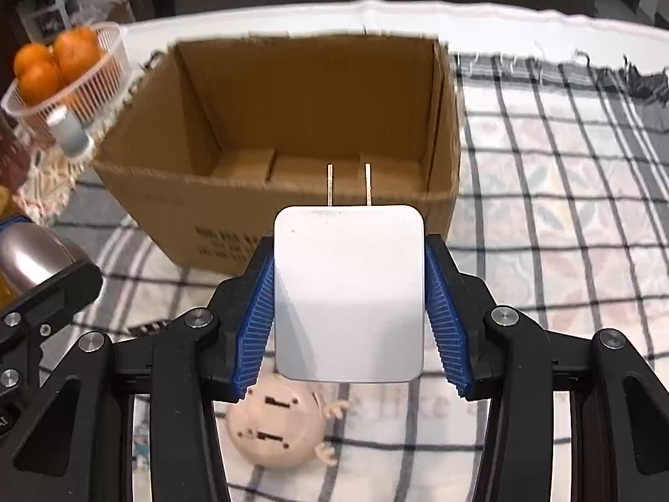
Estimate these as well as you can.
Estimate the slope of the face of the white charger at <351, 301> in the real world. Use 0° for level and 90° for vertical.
35°.

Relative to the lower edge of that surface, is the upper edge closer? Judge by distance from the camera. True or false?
True.

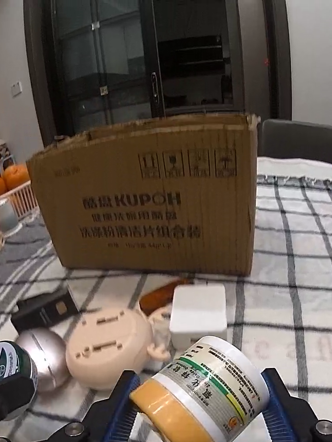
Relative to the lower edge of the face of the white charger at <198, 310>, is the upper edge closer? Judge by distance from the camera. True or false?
False.

